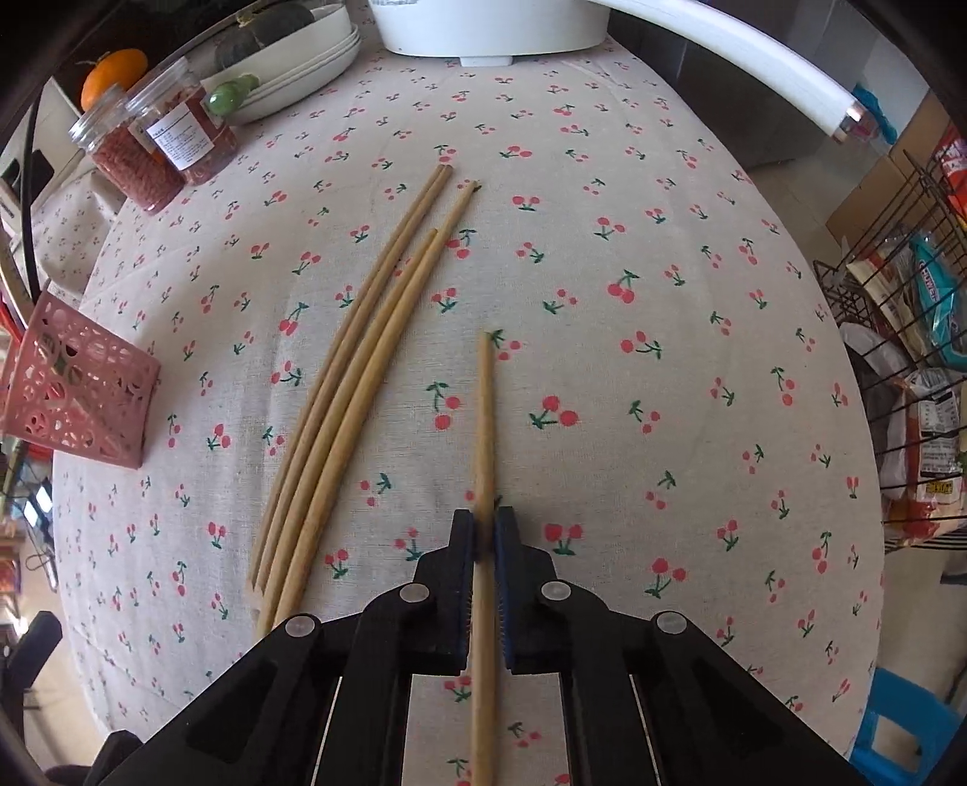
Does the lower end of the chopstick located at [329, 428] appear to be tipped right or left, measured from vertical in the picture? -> Left.
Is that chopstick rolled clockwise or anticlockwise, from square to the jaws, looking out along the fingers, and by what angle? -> Clockwise by 23°.
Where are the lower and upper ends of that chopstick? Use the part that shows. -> [258, 640] and [434, 229]
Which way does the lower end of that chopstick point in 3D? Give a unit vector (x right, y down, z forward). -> [-0.35, 0.89, -0.30]
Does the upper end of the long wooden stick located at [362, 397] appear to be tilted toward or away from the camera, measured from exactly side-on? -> Away.
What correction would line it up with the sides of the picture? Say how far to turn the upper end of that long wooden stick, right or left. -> Turn it left by 23°.
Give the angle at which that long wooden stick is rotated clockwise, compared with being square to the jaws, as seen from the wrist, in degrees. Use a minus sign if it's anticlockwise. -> 22
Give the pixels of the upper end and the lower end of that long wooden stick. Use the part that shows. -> [476, 182] and [284, 627]
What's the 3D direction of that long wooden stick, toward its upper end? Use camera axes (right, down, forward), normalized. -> [0.34, -0.90, 0.28]
